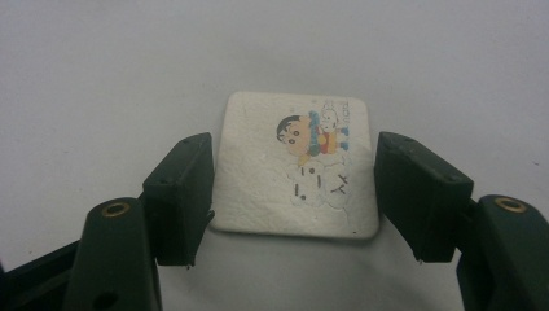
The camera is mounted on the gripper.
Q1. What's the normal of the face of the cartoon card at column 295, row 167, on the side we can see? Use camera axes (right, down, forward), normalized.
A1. [-0.01, -0.40, -0.91]

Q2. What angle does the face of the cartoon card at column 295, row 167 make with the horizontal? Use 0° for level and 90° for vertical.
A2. 3 degrees

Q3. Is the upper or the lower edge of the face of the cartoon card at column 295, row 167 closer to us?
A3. Lower

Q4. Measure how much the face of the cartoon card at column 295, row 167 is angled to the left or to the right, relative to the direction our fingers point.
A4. Left by 1 degree

